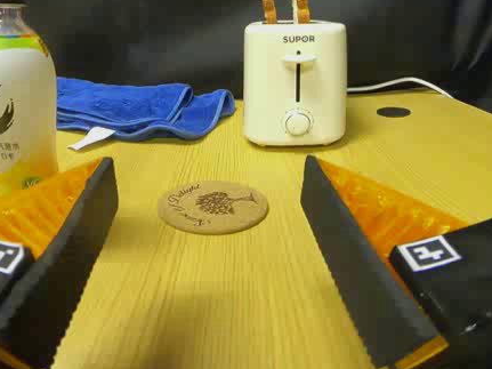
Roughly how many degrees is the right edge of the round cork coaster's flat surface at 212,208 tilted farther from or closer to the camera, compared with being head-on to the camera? closer by 4°
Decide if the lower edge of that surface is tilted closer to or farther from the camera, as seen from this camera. closer
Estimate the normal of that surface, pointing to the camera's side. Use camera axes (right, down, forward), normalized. x=-0.02, y=-0.87, z=-0.50
